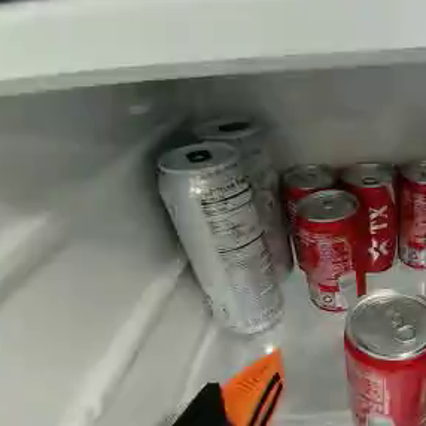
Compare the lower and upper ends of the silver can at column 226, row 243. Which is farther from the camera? Lower.
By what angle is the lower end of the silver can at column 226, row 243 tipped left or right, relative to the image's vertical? 21° right.
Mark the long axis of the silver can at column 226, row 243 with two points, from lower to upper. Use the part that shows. column 259, row 330 and column 188, row 145
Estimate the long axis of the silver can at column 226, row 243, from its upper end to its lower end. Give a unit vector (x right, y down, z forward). [0.28, 0.88, 0.38]
